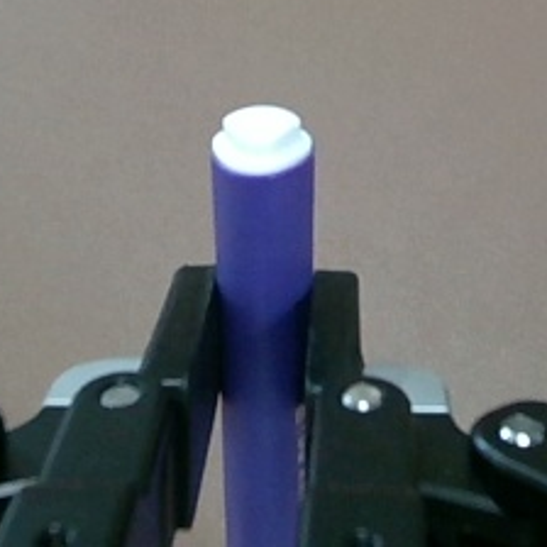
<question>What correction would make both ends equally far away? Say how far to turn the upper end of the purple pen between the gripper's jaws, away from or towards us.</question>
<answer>turn it away from us by 40°</answer>
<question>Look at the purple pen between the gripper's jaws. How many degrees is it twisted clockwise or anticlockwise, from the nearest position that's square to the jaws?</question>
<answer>clockwise by 2°</answer>
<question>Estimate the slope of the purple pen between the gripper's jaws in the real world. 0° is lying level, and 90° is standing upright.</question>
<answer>56°</answer>
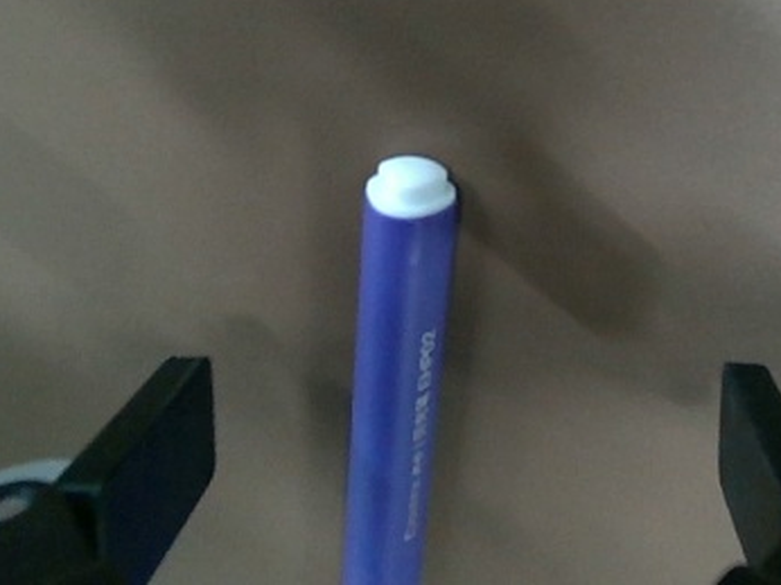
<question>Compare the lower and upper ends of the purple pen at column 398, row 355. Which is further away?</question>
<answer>lower</answer>
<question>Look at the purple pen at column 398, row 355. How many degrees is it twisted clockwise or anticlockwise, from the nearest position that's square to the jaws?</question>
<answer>clockwise by 8°</answer>
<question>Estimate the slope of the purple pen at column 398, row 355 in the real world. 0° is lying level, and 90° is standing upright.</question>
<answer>1°</answer>
